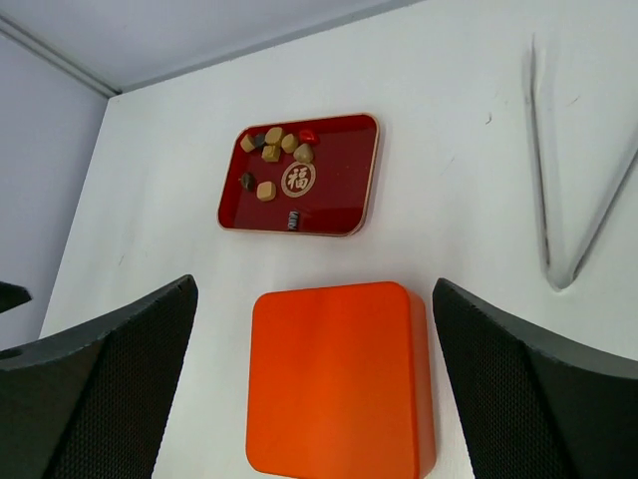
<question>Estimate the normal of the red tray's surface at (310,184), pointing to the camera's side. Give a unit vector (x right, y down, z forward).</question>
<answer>[-0.48, -0.25, -0.84]</answer>
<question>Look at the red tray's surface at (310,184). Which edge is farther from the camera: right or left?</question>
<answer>The left edge.</answer>
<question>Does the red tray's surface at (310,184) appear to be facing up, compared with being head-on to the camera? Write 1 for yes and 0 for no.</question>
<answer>1</answer>
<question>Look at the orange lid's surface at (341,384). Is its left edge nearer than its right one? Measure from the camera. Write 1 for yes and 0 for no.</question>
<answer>0</answer>
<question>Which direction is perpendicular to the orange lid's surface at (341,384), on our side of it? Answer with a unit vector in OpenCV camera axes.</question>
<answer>[-0.47, -0.28, -0.84]</answer>
